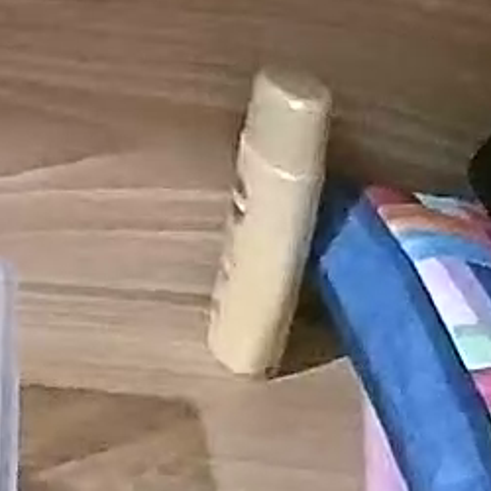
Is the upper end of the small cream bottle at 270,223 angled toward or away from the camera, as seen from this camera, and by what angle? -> 24 deg toward
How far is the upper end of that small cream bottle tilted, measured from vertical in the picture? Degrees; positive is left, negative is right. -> -10
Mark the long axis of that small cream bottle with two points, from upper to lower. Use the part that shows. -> 294,72 and 241,374
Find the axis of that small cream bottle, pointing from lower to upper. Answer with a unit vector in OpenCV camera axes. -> (0.17, -0.89, -0.43)
